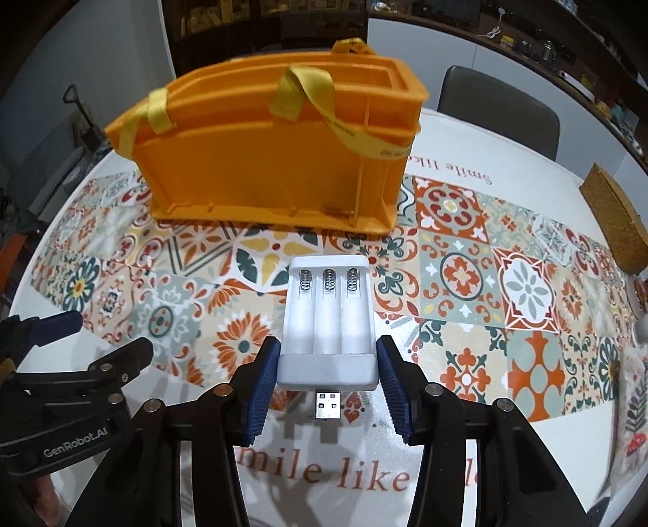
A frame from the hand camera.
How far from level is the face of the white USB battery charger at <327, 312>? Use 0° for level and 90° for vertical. 4 degrees
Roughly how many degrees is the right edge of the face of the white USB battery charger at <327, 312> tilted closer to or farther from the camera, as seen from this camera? closer by 3 degrees
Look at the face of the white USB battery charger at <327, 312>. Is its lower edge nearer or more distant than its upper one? nearer
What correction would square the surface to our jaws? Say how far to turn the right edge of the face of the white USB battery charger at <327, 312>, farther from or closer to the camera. turn it farther from the camera by 3 degrees
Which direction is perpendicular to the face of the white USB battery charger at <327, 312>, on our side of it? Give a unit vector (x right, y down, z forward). [-0.06, -0.60, -0.79]
